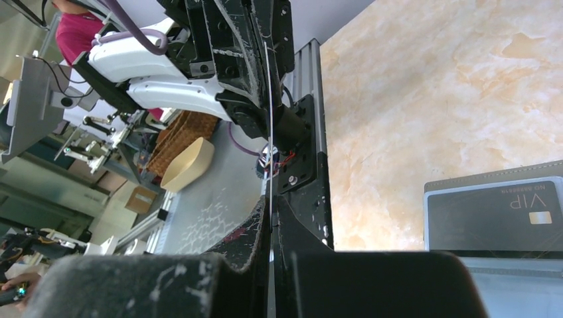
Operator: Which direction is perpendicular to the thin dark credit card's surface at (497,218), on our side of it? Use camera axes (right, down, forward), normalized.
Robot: [-0.73, -0.44, -0.53]
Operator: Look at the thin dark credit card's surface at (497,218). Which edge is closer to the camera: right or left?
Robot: Right
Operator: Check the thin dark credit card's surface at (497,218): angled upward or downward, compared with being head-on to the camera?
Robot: Up
